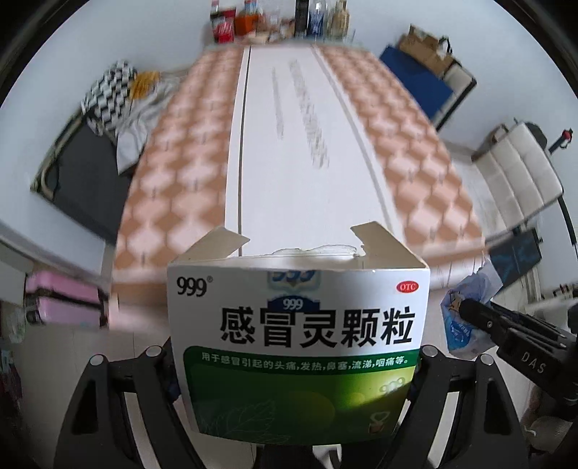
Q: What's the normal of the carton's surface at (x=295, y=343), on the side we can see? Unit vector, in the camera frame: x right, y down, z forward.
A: [-0.06, -0.10, -0.99]
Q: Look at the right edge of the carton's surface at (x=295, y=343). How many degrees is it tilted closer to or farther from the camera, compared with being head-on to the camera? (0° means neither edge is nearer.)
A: closer to the camera by 2°
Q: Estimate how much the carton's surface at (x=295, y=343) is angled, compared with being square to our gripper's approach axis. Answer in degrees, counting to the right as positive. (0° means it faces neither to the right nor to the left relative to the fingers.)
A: -4
